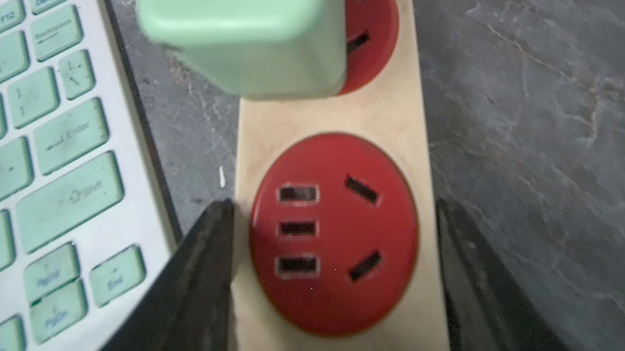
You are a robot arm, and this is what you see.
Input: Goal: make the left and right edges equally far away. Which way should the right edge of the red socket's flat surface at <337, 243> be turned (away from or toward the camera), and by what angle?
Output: Turn it 3° away from the camera
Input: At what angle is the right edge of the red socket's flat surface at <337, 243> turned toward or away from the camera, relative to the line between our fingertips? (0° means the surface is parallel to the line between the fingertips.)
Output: 3° toward the camera
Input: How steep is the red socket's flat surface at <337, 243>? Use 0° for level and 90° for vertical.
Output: 1°
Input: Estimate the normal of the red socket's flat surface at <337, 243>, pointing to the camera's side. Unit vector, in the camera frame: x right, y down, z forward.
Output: [-0.11, 0.00, -0.99]
